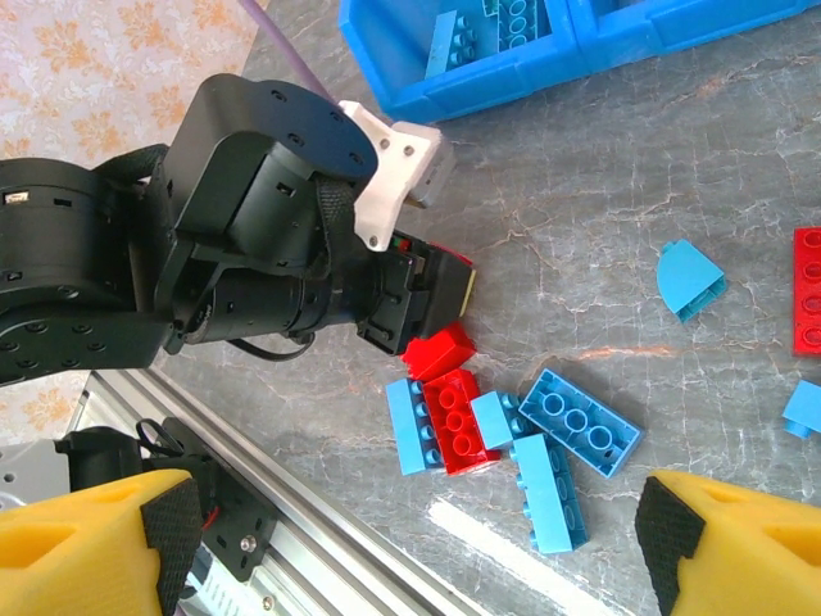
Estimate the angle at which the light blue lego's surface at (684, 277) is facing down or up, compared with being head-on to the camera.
Up by 15 deg
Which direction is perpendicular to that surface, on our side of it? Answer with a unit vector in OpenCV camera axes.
x=-0.57, y=-0.20, z=-0.80
